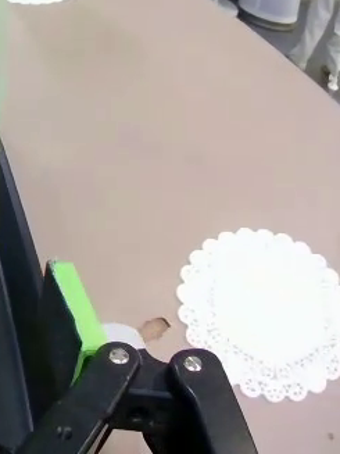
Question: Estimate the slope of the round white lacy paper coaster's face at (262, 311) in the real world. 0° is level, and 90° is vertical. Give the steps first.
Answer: Normal (right, down, forward): [0.21, -0.70, -0.69]
Up: [0.21, -0.70, -0.68]
Result: 1 deg.

